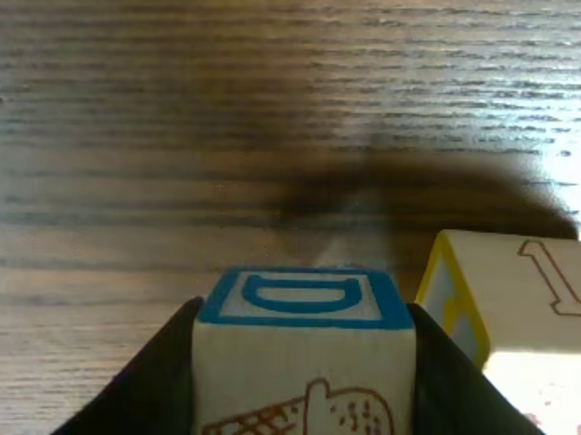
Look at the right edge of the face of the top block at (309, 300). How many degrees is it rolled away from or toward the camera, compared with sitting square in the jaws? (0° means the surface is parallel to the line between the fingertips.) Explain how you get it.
Normal (right, down, forward): [0.04, -0.96, -0.27]
Line between the fingertips: [1.00, 0.01, -0.02]
Result: 2 degrees away

